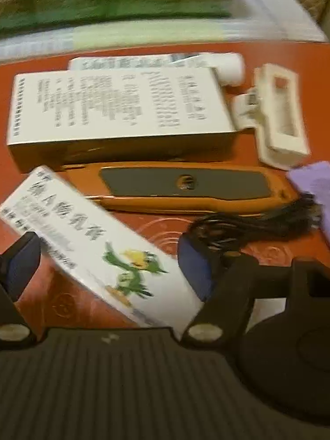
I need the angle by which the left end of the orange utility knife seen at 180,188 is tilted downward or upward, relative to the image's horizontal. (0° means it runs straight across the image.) Upward by 2 degrees.
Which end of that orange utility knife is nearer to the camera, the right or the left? The left end.
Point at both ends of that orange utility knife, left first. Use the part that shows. 62,183 and 297,191
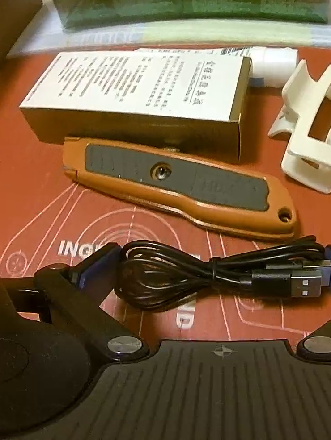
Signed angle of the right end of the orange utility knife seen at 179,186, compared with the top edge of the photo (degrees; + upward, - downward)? -17
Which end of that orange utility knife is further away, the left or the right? The left end.
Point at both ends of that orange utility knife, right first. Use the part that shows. 299,221 and 62,149
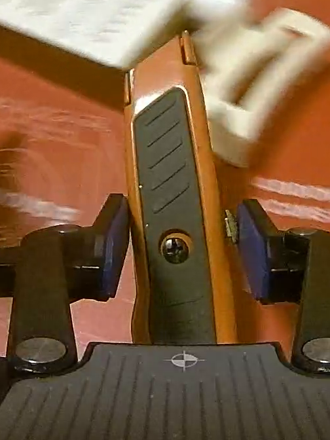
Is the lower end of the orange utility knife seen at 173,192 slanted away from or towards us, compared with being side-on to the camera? Towards us.
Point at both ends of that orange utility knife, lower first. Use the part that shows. 192,347 and 155,35
